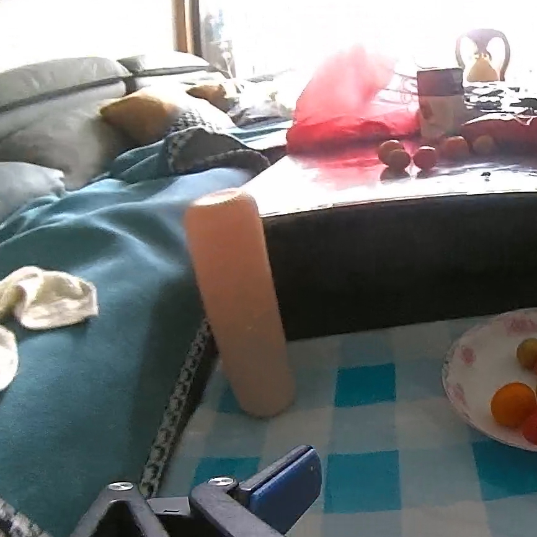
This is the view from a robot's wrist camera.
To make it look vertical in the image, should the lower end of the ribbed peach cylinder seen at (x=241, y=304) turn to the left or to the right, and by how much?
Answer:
Turn it 14 degrees left.
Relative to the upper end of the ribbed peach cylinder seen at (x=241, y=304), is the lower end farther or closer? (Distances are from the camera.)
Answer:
Farther.
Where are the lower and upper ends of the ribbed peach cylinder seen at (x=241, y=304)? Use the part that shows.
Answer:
(x=273, y=416) and (x=219, y=191)
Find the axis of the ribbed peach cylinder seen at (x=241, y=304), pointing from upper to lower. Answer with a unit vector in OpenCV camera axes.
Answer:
[0.19, 0.92, 0.35]
